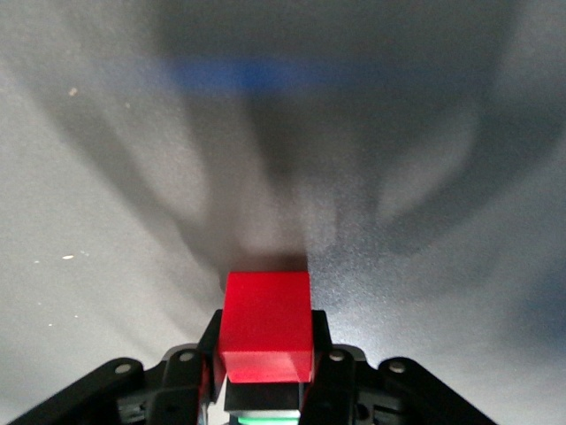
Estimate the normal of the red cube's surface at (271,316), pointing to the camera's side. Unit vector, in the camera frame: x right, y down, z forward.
x=-0.01, y=-0.63, z=-0.77
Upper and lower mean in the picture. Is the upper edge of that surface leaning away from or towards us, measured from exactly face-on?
away
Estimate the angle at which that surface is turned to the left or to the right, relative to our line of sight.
2° left
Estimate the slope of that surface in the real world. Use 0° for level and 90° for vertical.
86°
